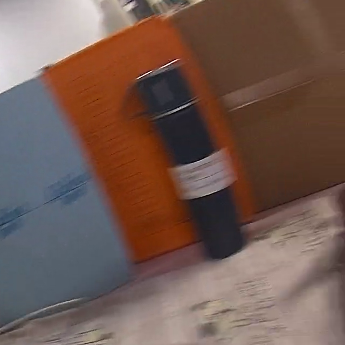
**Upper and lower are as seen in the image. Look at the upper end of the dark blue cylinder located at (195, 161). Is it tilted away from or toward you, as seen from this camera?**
toward

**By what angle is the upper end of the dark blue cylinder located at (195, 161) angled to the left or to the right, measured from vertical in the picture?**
21° left

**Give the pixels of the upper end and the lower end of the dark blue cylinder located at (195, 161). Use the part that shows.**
(154, 69) and (225, 257)

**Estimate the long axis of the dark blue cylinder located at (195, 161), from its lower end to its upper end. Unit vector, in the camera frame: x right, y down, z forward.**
x=-0.35, y=-0.92, z=-0.20

